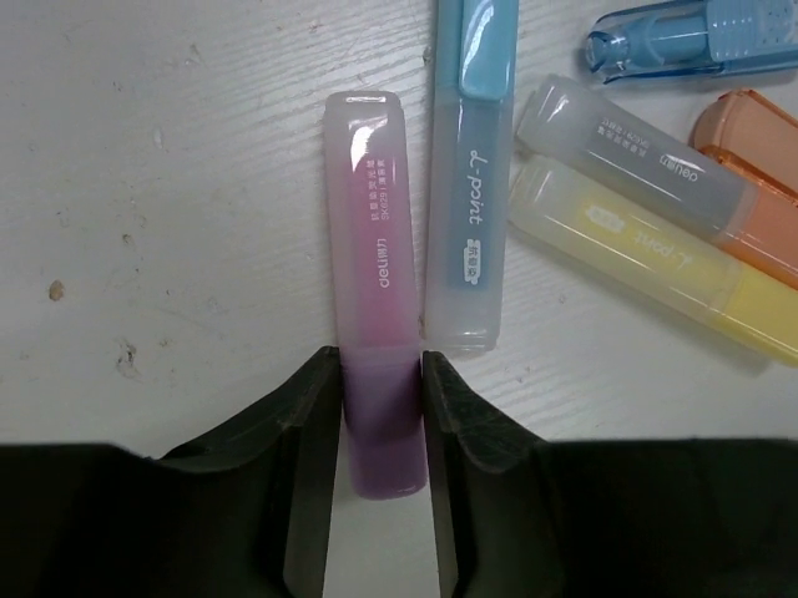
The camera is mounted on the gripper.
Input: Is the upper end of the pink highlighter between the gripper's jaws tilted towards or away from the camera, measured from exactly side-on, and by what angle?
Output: Towards the camera by 1°
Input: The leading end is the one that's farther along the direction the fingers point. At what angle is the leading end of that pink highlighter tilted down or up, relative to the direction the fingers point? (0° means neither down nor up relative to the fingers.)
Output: Up by 41°
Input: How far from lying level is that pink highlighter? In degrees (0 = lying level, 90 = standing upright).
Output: 3°
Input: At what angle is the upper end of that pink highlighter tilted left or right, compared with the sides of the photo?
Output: Left by 4°
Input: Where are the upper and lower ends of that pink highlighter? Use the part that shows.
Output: (361, 92) and (386, 498)
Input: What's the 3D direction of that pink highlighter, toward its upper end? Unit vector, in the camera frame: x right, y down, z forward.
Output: (-0.06, -1.00, -0.02)
